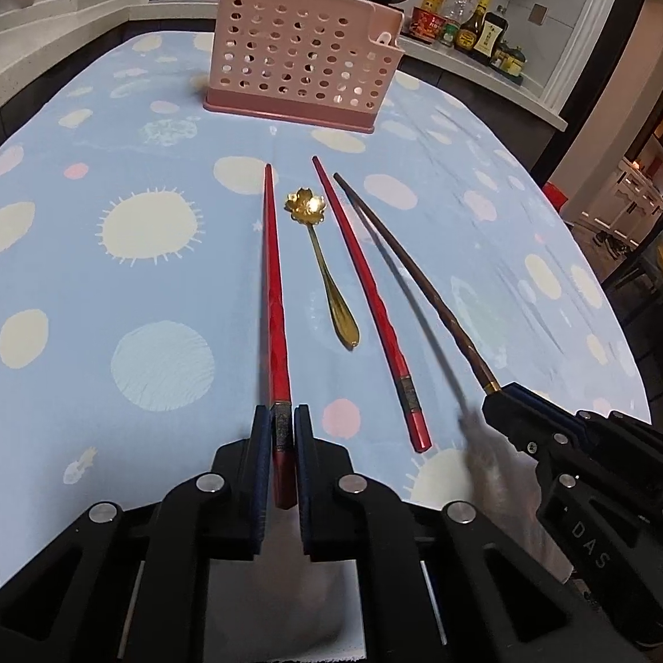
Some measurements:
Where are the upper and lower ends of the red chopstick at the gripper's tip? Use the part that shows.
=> (x=267, y=164) and (x=287, y=509)
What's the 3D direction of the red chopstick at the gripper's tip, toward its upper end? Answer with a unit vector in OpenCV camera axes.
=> x=-0.15, y=-0.77, z=0.63
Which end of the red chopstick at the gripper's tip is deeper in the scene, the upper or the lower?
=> upper
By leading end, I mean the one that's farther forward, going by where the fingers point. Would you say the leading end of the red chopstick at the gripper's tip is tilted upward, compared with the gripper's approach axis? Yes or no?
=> yes
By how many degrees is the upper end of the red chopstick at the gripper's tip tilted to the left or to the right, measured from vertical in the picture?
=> 3° left
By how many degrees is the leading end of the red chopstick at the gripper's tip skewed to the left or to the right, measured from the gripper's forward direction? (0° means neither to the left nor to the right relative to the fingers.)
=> 3° left
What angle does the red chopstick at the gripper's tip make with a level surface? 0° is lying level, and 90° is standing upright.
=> 10°
